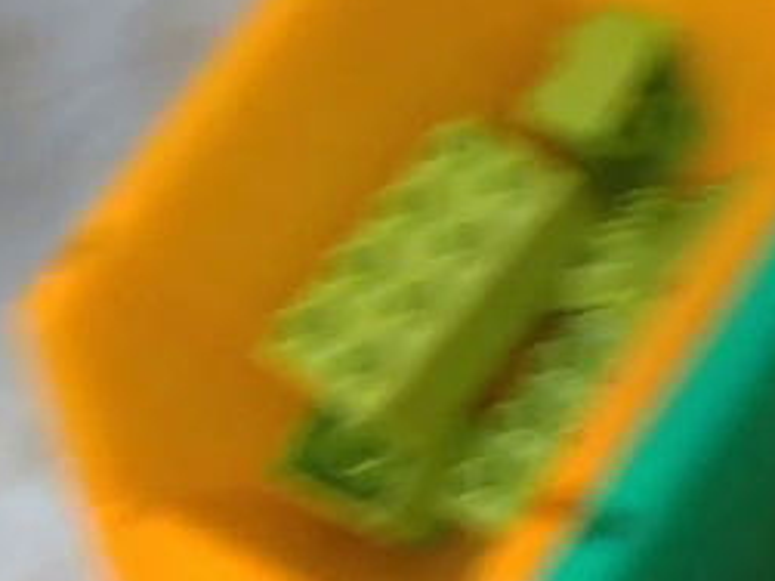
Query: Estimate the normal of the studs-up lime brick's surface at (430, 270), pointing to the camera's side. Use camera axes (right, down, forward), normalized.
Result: x=-0.36, y=-0.60, z=-0.71
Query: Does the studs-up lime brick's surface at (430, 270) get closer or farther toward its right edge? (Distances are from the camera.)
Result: Closer
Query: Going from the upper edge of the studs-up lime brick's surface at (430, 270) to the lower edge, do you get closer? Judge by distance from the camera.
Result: Yes
